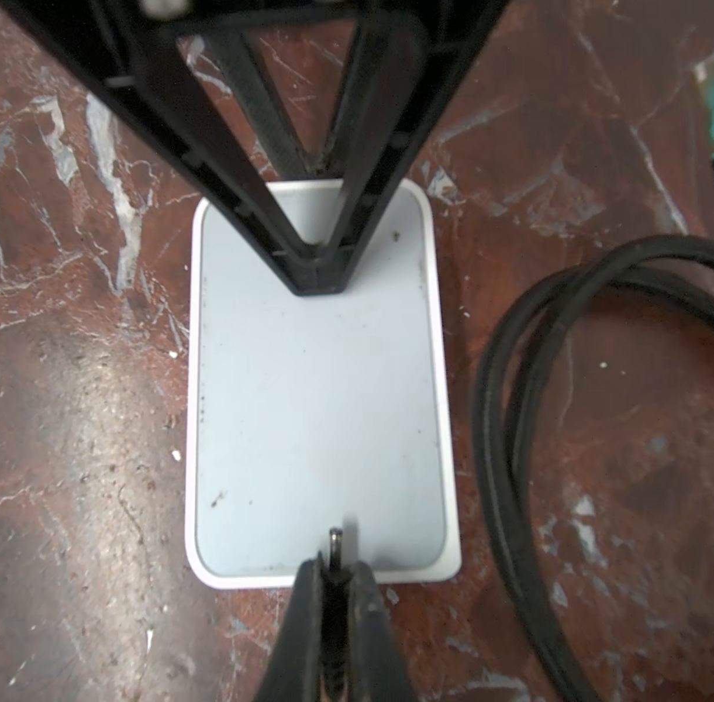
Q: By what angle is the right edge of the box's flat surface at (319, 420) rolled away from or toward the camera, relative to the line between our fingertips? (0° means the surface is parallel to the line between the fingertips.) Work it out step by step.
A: Normal (right, down, forward): [0.06, -0.19, -0.98]
Line between the fingertips: [1.00, 0.00, 0.08]
Result: toward by 1°
